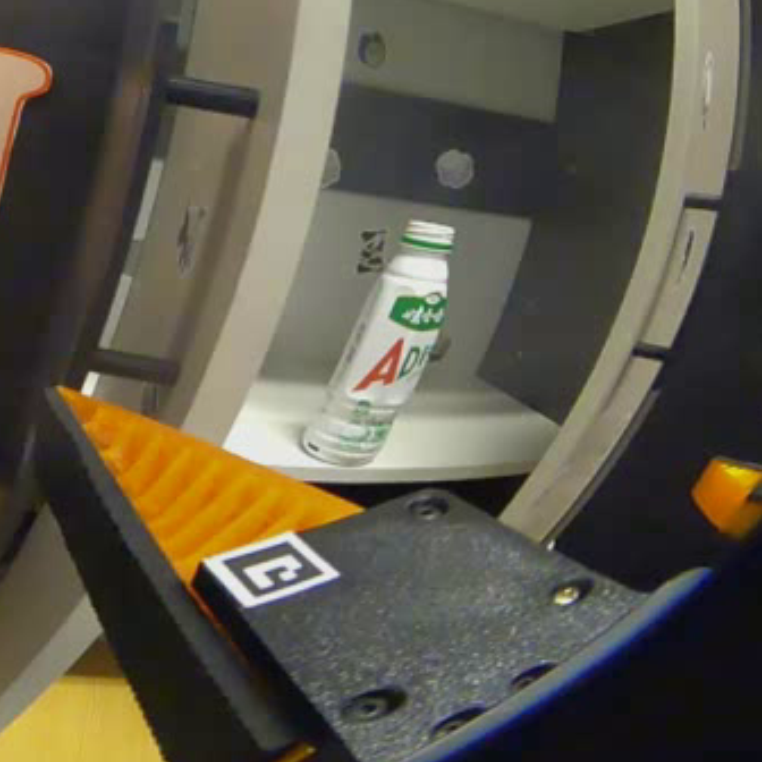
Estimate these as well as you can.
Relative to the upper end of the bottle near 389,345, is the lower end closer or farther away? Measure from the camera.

Farther away.

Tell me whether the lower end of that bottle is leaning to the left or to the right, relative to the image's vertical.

Left.

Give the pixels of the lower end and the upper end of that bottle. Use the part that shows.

331,464 and 432,222

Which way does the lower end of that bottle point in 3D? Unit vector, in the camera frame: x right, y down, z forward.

x=-0.32, y=0.91, z=0.27

